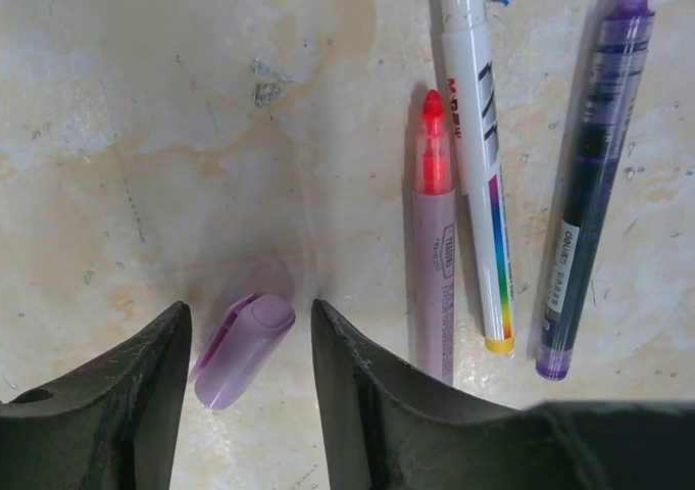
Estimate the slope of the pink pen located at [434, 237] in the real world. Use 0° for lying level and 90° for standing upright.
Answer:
1°
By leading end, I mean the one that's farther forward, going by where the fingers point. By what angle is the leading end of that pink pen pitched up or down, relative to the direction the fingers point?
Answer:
Up by 68°
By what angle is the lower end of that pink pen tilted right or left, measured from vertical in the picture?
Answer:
Right by 1°
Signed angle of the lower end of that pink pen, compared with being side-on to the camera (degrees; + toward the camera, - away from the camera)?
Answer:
-32
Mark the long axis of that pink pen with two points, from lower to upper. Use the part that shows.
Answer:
[436, 383] and [431, 90]
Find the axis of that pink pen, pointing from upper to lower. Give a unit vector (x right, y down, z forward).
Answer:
x=0.11, y=0.87, z=0.48
